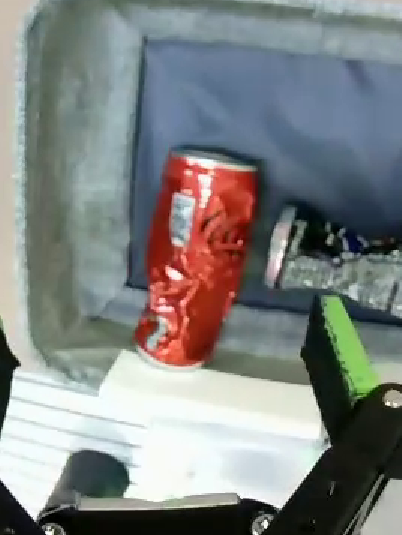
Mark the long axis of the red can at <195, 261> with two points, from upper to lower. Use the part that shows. <217, 155> and <171, 366>
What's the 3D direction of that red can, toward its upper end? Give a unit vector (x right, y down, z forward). (0.20, -0.94, -0.27)
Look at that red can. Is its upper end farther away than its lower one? No
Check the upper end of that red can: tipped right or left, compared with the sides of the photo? Right
